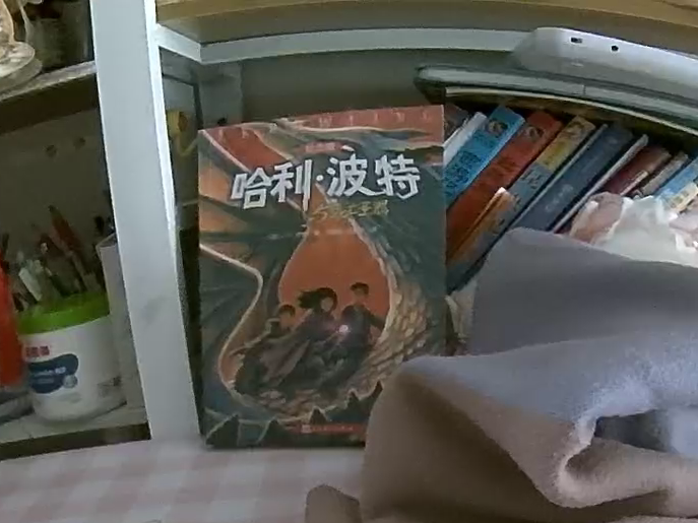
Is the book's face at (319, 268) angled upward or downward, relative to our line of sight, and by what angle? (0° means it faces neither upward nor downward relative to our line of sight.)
Up by 7°.

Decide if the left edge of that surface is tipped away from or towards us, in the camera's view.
Away.

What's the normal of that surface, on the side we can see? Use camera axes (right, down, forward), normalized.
x=-0.27, y=-0.13, z=-0.95

